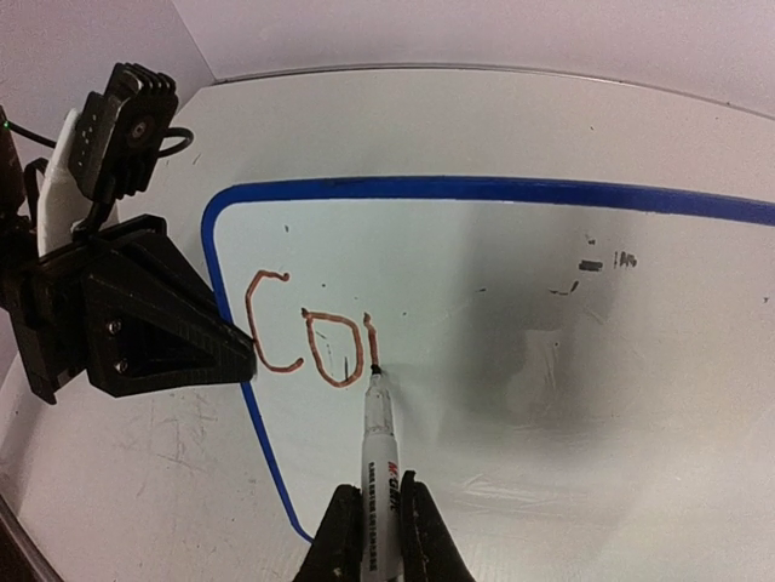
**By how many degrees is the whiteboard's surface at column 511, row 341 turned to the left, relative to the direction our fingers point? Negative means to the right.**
20

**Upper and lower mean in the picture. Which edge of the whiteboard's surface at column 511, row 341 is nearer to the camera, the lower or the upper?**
upper

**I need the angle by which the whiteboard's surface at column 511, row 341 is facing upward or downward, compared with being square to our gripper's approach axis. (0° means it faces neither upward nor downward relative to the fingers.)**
2 degrees down

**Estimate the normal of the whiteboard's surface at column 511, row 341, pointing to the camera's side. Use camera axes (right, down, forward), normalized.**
(-0.32, 0.44, -0.84)

